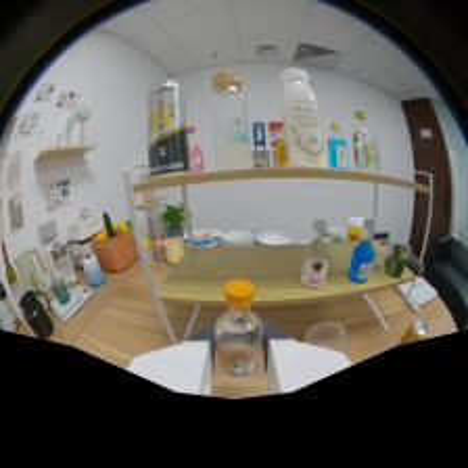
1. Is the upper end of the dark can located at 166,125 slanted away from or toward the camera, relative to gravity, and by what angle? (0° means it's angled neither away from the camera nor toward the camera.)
0 degrees
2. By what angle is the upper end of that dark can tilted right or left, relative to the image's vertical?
1 degree left
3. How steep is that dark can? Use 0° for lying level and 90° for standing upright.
90 degrees
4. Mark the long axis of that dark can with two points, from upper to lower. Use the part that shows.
167,81 and 169,172
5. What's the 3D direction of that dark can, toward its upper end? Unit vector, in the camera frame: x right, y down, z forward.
(-0.07, -0.94, -0.33)
